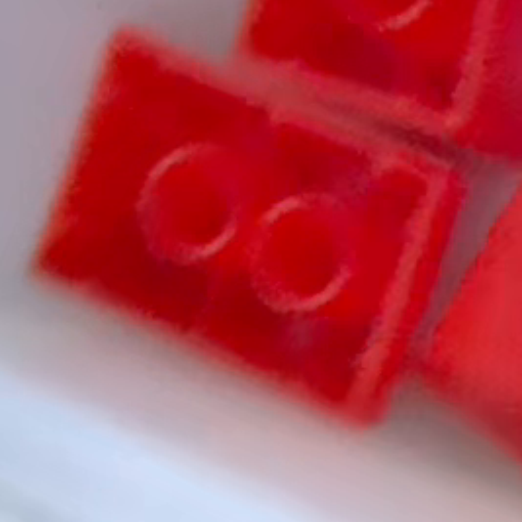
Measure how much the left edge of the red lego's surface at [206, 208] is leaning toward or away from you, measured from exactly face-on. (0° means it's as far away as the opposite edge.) 36 degrees away
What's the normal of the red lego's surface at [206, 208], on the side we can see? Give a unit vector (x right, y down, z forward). [-0.55, -0.14, -0.82]
